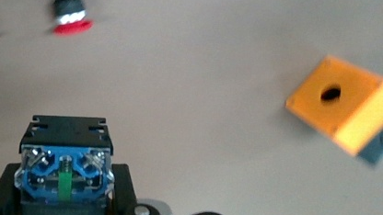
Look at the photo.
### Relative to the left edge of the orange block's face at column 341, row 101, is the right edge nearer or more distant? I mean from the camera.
nearer

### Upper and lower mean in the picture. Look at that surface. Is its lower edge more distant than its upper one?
no

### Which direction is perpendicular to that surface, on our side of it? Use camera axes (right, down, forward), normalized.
(-0.70, -0.47, -0.53)

